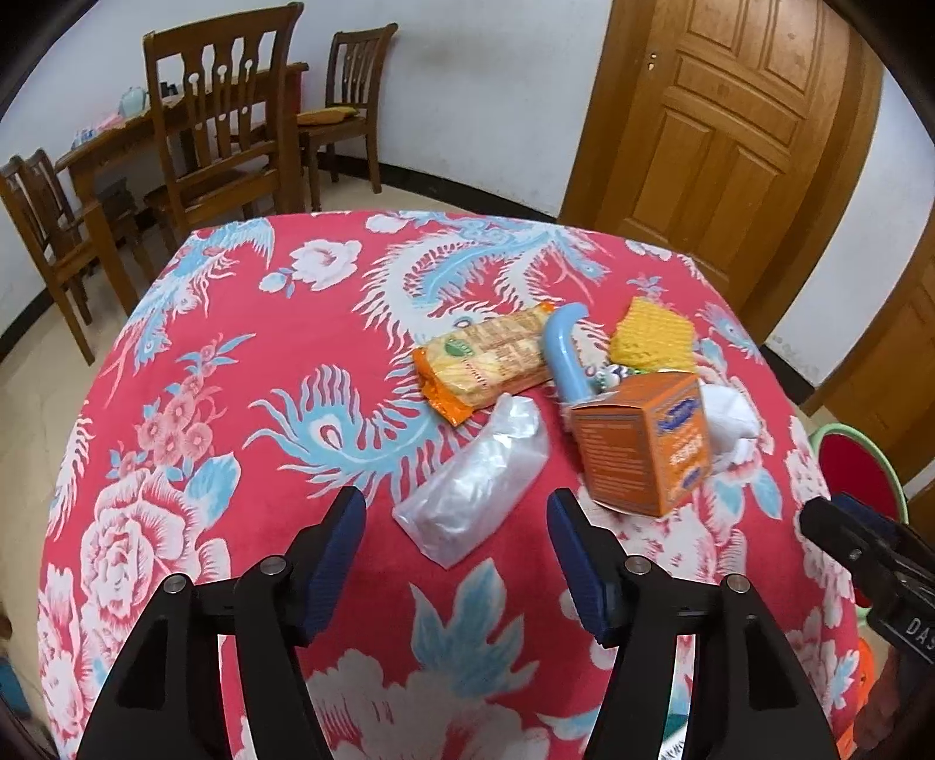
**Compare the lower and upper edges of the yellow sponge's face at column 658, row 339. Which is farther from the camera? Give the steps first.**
Normal (right, down, forward): [0.13, -0.65, -0.75]
Result: Upper.

